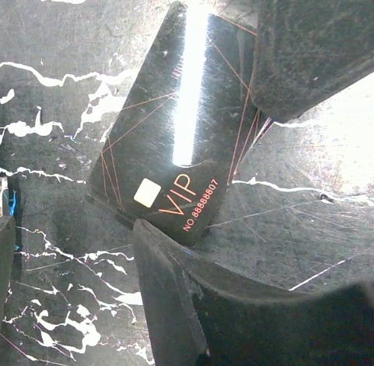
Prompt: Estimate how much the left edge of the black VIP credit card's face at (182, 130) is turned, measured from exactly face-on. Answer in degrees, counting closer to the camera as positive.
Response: -7

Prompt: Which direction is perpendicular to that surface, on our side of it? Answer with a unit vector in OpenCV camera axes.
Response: x=-0.10, y=0.09, z=-0.99

